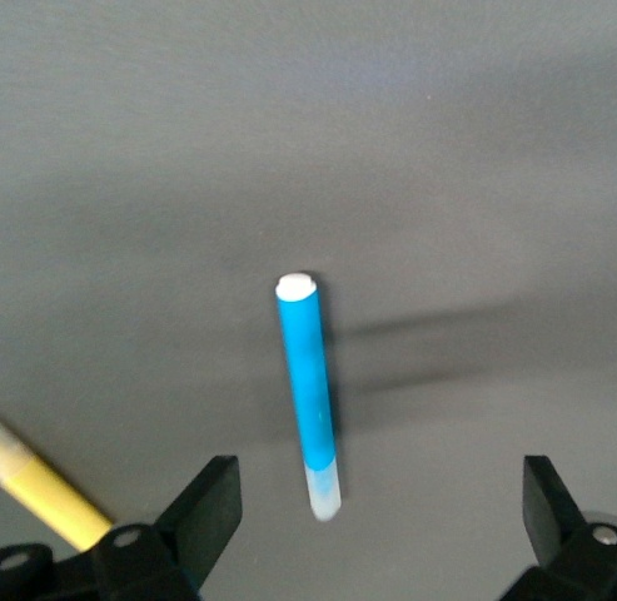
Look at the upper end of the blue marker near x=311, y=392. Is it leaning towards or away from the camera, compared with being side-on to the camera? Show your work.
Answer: Ends: upper x=295, y=273; lower x=328, y=519
Axis, lower to upper (right, down, forward): x=-0.10, y=-0.87, z=-0.48
Result: towards
